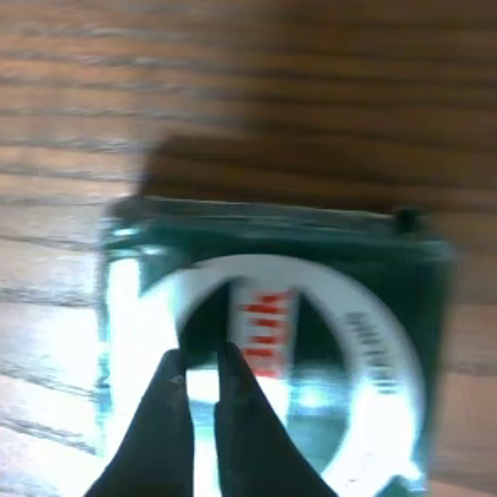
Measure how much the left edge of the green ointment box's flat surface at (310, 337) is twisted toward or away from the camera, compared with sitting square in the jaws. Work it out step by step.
Normal (right, down, forward): (-0.02, 0.24, -0.97)
Line between the fingertips: (0.99, 0.00, 0.11)
Result: 7 degrees away
